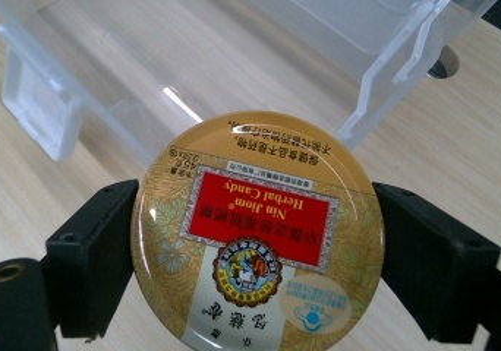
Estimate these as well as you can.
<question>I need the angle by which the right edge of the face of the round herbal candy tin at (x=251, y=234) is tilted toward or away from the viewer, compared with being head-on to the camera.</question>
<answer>5° away</answer>
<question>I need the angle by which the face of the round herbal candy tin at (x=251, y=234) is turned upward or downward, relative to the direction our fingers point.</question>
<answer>30° up</answer>
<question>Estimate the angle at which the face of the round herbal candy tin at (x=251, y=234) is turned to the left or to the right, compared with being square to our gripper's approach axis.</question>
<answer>0°</answer>
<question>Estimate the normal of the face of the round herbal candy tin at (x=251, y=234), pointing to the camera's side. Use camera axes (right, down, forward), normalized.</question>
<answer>x=0.09, y=-0.21, z=-0.97</answer>
